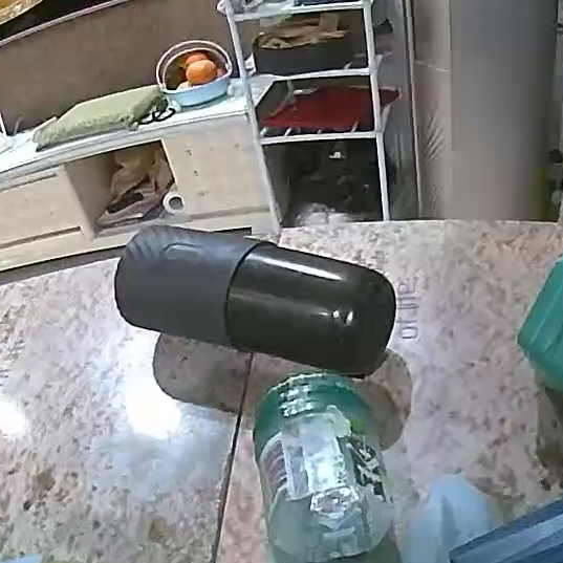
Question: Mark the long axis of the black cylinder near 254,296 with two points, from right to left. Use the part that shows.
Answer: 390,335 and 117,266

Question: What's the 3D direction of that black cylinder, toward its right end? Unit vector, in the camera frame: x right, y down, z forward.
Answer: x=0.89, y=0.24, z=-0.39

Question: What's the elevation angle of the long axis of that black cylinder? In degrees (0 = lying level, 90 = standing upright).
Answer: 7 degrees

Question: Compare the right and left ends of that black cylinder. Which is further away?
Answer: the left end

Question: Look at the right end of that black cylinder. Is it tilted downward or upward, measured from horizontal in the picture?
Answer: downward

